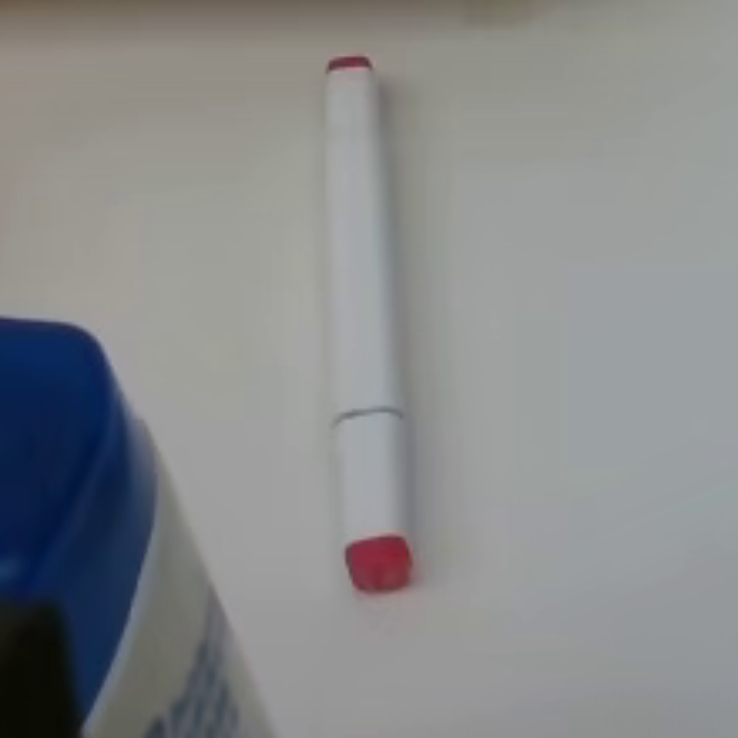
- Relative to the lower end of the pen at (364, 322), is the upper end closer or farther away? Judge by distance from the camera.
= Farther away.
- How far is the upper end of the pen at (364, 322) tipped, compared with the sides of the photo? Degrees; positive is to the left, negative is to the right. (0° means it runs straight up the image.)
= 3
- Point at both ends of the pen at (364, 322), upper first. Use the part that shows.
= (348, 58) and (380, 592)
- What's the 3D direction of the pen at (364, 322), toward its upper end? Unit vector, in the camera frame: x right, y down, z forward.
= x=-0.06, y=-0.76, z=0.64
